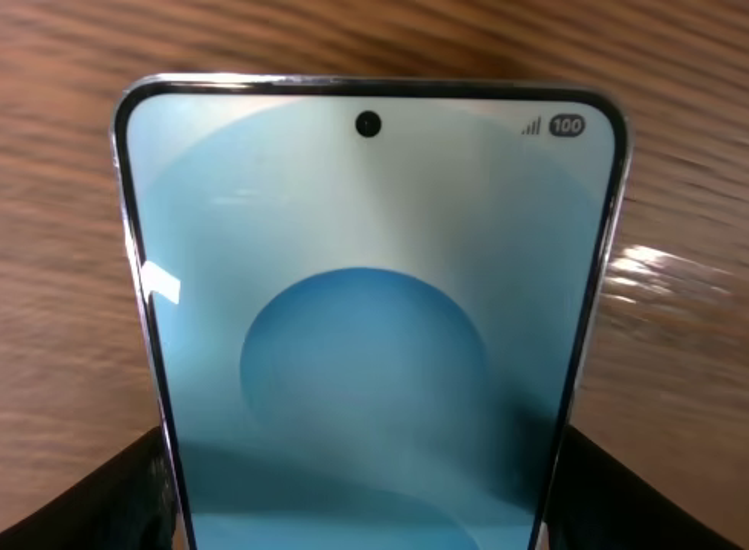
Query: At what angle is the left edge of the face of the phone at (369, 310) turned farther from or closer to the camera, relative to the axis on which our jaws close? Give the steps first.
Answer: Normal (right, down, forward): [0.04, 0.37, -0.93]
Line between the fingertips: [1.00, 0.01, 0.02]
Result: Closer by 2°.
